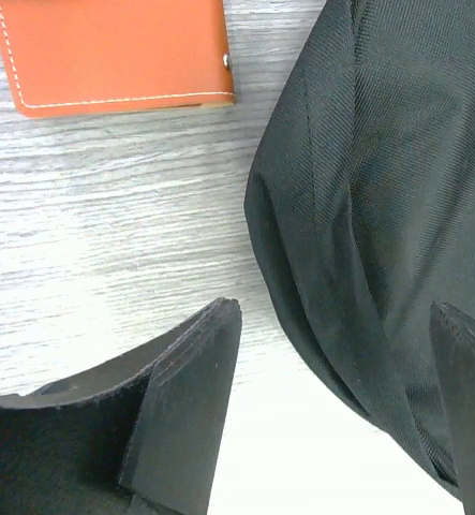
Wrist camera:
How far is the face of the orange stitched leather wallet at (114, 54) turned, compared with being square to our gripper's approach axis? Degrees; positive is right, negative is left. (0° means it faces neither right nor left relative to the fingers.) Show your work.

Normal (right, down, forward): (-0.01, 0.17, -0.99)
Fingers: (0.15, -0.77, 0.63)
Result: 16

